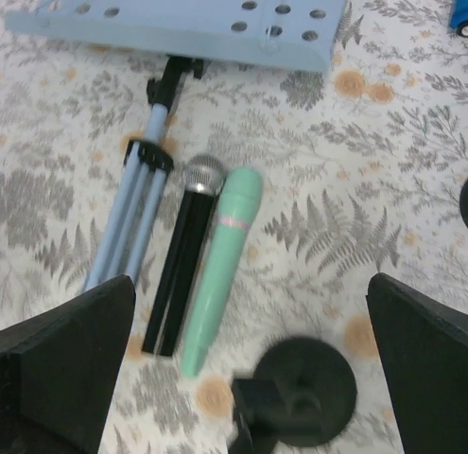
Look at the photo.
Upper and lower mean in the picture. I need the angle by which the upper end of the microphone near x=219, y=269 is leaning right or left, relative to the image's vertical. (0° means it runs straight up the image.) right by 16 degrees
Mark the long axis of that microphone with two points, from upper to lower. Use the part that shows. x=249, y=167 and x=189, y=377
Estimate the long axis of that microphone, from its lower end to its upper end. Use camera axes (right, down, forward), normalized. [0.27, -0.95, 0.14]
